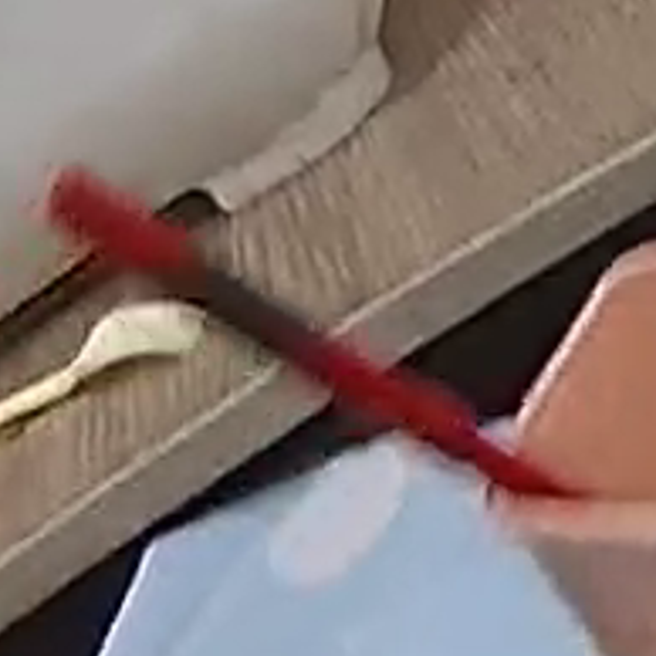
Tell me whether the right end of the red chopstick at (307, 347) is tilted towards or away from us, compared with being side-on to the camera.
away from us

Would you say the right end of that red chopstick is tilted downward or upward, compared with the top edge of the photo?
downward

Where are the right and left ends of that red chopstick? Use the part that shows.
(573, 505) and (51, 183)

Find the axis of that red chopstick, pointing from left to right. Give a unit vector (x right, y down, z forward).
x=0.81, y=0.46, z=0.35

